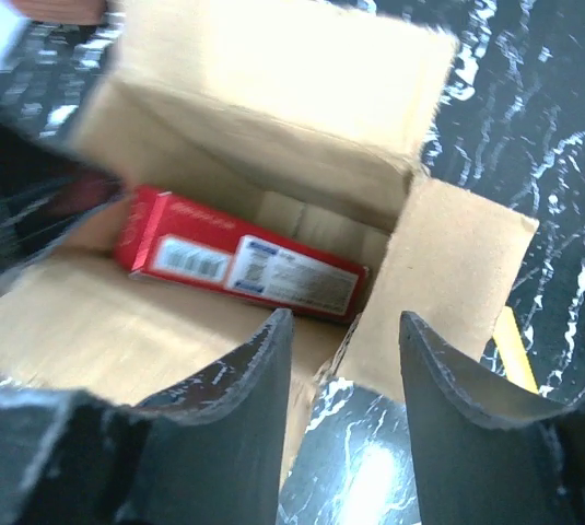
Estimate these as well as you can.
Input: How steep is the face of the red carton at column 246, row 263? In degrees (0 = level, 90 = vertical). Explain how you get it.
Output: Normal (right, down, forward): [0.64, 0.19, -0.75]
Up: [-0.22, -0.18, -0.96]
Result: 57°
